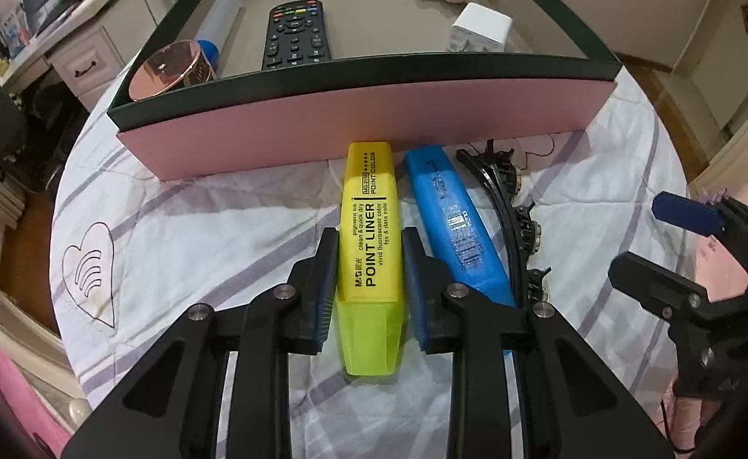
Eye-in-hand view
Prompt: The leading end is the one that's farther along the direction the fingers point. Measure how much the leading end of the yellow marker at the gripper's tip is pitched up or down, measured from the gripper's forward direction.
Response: Up by 43 deg.

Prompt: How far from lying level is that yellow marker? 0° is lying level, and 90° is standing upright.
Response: 0 deg.

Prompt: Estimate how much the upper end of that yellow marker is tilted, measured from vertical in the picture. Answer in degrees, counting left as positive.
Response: 1

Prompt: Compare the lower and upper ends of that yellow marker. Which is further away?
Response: The upper end.

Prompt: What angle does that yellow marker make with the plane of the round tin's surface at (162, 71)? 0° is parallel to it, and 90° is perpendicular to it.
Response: 2 deg.

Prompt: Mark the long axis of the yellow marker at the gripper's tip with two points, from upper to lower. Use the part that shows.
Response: (368, 141) and (372, 377)

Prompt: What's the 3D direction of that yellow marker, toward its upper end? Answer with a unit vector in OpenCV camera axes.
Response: [-0.02, -0.95, 0.31]

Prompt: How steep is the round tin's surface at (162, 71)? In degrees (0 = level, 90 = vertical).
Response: 2 deg.

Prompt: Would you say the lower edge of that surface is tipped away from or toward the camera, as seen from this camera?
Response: Toward the camera.

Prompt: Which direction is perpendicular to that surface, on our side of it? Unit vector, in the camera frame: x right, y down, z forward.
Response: [0.02, -0.28, -0.96]

